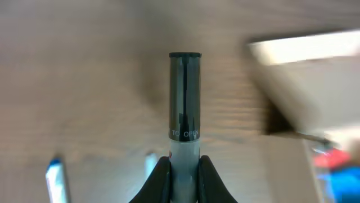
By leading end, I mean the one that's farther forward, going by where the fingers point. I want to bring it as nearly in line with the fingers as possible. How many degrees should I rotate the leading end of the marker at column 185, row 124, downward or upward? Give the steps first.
Ends: upper column 187, row 52; lower column 183, row 202
Axis, lower to upper (right, down, forward): [0.02, -1.00, -0.08]
Fingers: [0.01, -0.44, 0.90]
Result: Turn it downward by 69°
